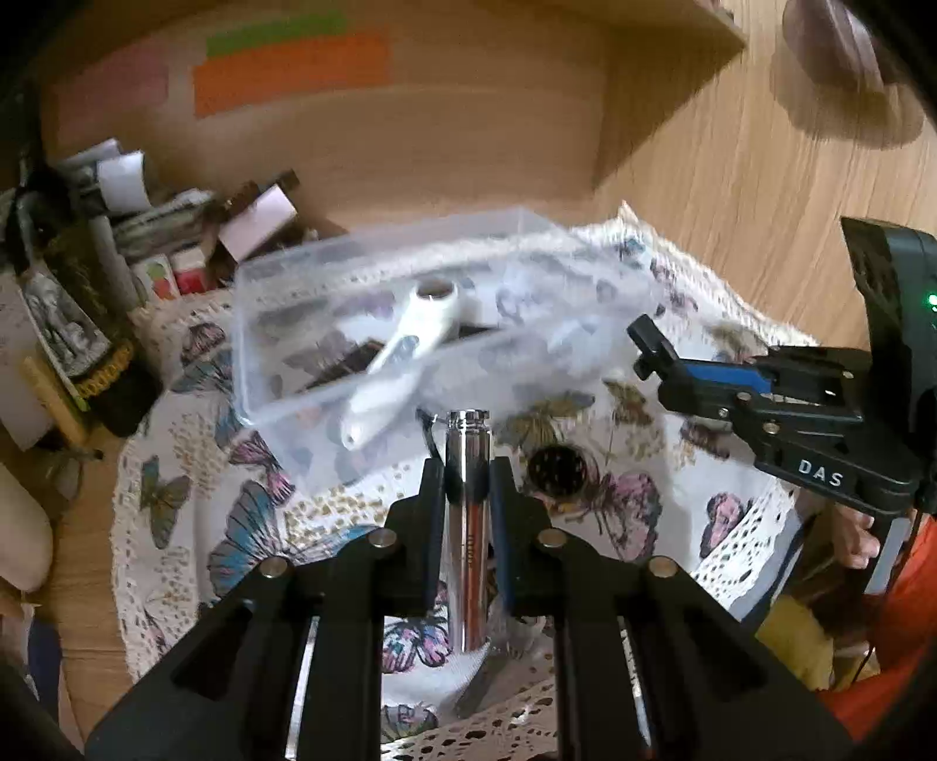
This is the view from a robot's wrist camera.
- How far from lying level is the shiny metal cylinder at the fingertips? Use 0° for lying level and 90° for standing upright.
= 36°.
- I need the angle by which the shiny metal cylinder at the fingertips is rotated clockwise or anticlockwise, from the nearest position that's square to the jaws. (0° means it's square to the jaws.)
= Anticlockwise by 1°.
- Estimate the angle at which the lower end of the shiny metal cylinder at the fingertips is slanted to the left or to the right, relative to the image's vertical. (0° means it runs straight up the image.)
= To the right by 1°.
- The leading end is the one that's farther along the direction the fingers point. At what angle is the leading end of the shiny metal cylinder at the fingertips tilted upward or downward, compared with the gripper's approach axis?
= Upward by 65°.
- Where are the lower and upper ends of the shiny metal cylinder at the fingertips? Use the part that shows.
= (x=469, y=652) and (x=466, y=410)
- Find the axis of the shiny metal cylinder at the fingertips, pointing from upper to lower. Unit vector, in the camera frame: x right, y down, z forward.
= x=0.01, y=0.99, z=-0.16
